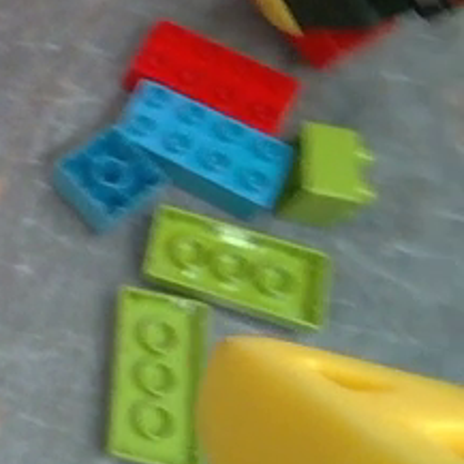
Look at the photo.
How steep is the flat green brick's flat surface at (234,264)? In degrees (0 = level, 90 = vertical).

3 degrees.

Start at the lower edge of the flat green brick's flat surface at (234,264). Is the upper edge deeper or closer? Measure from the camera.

Deeper.

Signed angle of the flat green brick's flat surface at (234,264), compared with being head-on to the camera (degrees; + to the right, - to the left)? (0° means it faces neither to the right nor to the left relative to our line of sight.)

21

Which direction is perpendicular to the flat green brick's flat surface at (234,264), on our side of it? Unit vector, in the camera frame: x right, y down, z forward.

[0.34, -0.31, -0.89]

